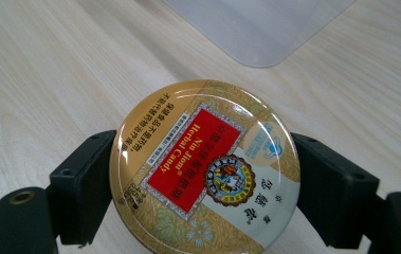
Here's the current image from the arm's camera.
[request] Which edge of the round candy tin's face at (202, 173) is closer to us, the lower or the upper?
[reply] lower
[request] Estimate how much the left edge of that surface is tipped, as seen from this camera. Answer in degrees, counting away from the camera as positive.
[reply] -4
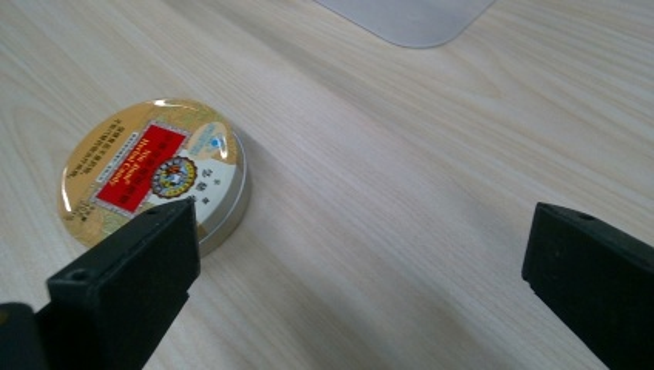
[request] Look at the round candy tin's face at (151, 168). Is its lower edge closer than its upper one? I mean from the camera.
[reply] yes
